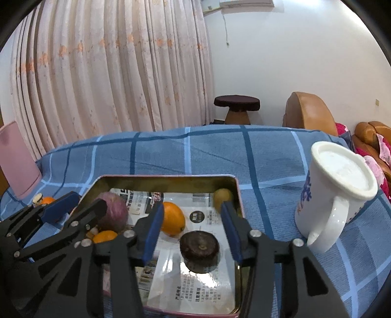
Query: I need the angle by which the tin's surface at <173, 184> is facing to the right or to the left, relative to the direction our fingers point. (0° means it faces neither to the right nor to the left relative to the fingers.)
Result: 6 deg left
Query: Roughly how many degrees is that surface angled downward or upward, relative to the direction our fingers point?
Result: 24 deg down
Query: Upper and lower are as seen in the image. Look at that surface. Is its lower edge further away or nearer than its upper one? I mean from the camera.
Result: further away
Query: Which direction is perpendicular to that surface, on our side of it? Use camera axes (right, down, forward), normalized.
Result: x=-0.07, y=0.58, z=-0.81
